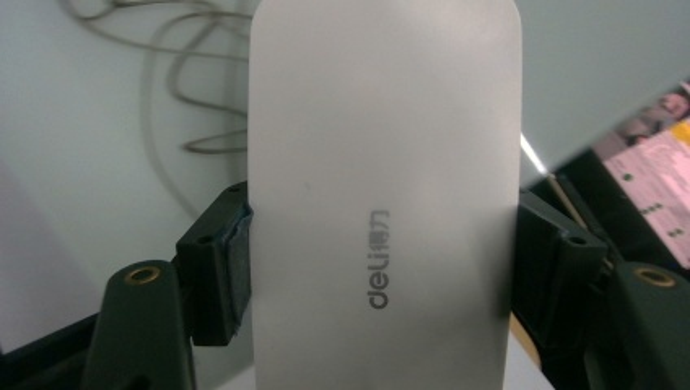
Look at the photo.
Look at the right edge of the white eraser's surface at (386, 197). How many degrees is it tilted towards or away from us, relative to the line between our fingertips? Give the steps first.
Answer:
Normal (right, down, forward): [-0.03, 0.10, -0.99]
Line between the fingertips: [1.00, 0.01, 0.01]
Result: 2° towards us
